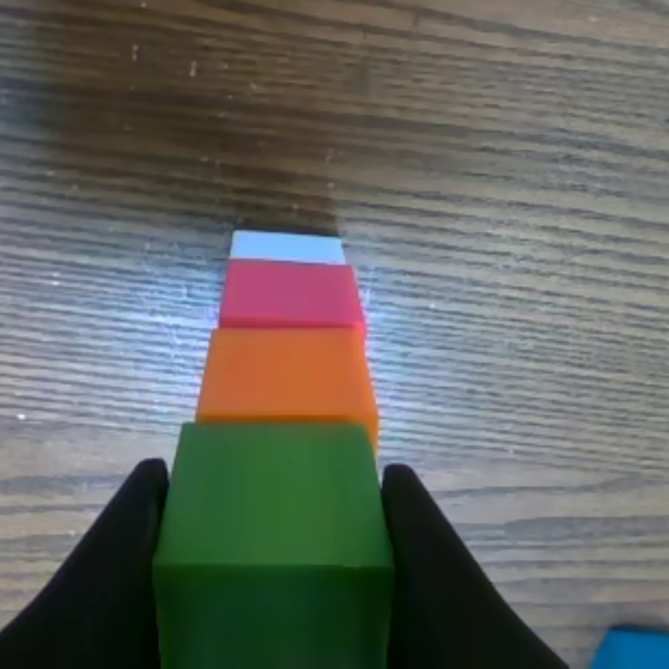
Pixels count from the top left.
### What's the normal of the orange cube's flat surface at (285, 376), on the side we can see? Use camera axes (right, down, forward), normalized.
(0.04, -0.84, -0.54)

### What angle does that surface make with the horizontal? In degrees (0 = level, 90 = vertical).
84 degrees

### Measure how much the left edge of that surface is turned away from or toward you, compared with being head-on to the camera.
1 degree toward me

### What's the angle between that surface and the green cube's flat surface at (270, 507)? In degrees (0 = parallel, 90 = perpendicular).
2 degrees

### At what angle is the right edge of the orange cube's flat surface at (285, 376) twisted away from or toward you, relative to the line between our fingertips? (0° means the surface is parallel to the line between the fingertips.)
1 degree toward me

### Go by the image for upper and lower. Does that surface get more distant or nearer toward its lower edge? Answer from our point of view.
nearer

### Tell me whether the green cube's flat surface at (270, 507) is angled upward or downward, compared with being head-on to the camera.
upward

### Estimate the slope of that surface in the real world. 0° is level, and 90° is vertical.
82 degrees

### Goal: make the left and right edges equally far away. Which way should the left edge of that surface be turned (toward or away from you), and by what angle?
0 degrees

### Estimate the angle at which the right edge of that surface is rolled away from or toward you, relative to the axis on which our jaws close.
1 degree toward me

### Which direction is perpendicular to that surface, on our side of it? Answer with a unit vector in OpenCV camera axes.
(0.05, -0.83, -0.56)

